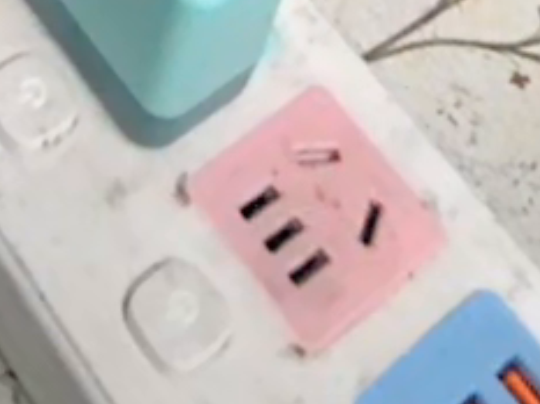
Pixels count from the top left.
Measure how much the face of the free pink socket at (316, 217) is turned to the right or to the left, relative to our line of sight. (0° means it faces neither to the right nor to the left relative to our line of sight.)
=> right by 17°
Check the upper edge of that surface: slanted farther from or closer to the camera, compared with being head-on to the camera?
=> farther
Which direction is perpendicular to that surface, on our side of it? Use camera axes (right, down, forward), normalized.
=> (0.24, -0.44, -0.87)
